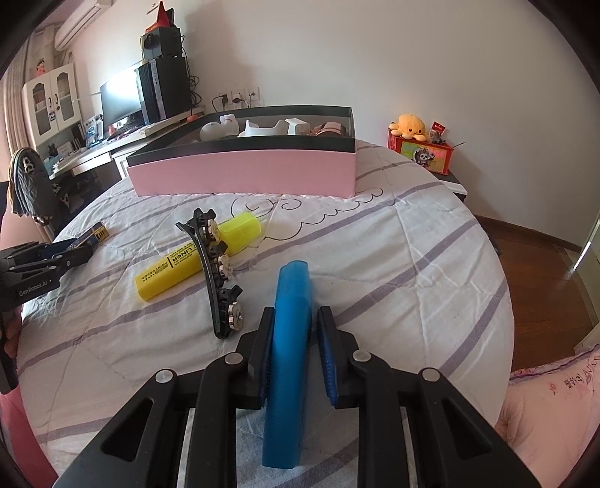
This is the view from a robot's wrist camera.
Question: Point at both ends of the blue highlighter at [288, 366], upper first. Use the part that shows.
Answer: [296, 260] and [279, 469]

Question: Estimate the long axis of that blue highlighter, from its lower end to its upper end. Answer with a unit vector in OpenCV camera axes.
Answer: x=0.05, y=-0.68, z=0.73

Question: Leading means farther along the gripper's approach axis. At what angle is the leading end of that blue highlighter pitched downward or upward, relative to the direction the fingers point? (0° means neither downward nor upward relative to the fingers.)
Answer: Up by 32°

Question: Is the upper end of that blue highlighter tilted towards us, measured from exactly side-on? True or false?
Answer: False

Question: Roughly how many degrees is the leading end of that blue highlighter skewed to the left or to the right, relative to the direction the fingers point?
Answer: Right by 4°

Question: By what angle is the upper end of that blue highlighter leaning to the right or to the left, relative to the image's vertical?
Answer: Right by 5°

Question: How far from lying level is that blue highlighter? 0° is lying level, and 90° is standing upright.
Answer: 3°

